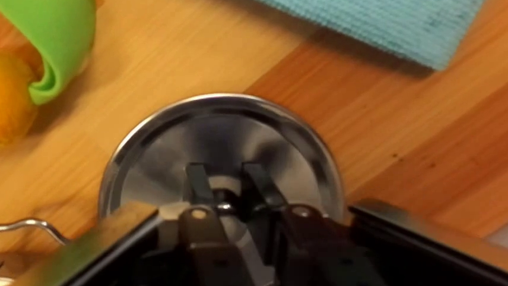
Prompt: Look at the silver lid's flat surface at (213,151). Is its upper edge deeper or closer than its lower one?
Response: closer

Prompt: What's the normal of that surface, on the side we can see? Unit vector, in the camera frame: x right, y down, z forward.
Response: [0.14, 0.32, -0.94]

